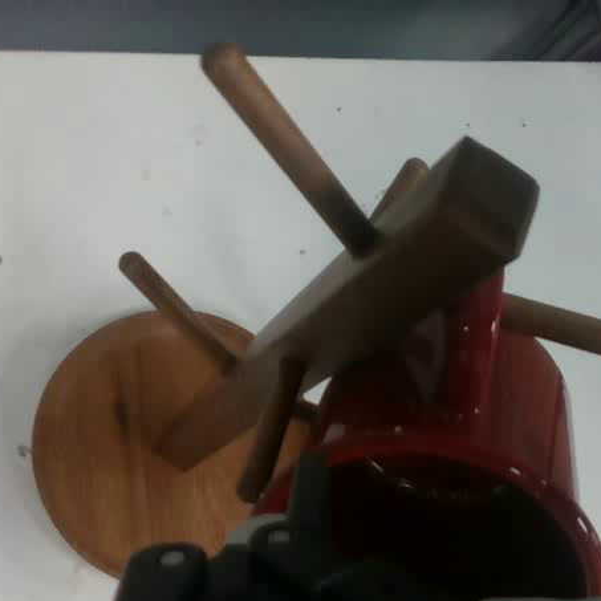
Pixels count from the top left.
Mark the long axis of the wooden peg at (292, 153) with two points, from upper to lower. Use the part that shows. (209, 49) and (369, 249)
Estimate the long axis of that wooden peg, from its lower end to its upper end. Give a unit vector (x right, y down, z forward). [-0.56, -0.61, -0.56]
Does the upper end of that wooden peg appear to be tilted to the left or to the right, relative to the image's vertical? To the left.
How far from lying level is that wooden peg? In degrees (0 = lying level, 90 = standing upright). 30°.
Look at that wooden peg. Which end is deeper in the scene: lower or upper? The lower end.
